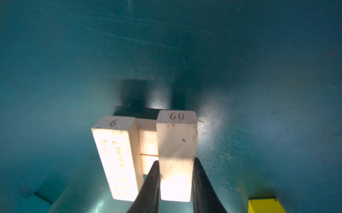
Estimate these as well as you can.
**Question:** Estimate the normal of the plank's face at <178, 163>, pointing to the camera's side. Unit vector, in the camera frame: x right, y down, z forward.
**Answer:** x=-0.07, y=0.47, z=-0.88

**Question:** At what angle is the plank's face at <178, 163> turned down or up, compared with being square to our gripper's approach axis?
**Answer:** 2 degrees up.

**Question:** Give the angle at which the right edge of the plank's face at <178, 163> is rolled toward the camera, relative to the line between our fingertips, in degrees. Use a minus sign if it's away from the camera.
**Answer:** 4

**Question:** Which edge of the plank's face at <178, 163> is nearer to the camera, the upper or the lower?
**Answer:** The upper edge.

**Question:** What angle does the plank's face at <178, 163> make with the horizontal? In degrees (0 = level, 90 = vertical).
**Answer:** 1 degree.

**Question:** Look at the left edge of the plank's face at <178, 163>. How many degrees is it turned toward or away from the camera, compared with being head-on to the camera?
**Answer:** 2 degrees away from the camera.

